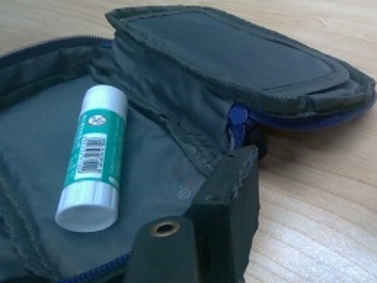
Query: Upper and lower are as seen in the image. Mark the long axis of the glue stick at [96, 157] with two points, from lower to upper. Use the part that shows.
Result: [86, 231] and [106, 85]
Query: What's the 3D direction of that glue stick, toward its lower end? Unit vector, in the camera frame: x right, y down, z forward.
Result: (0.06, 0.72, -0.69)
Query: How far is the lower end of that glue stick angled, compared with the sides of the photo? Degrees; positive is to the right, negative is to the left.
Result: -8
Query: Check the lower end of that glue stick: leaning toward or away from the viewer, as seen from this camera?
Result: toward
